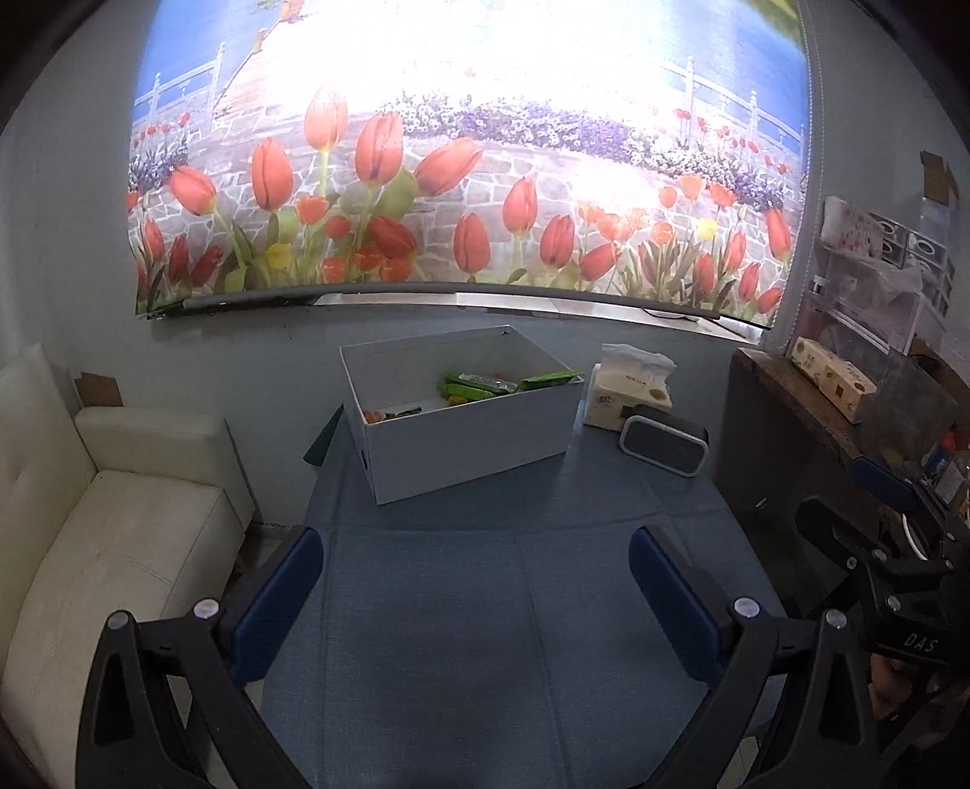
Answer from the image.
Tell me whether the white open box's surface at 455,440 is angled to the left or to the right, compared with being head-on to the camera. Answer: To the right
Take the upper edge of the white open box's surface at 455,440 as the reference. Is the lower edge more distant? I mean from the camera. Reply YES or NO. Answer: YES
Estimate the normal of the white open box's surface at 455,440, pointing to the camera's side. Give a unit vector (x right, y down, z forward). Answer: (0.46, 0.49, -0.74)
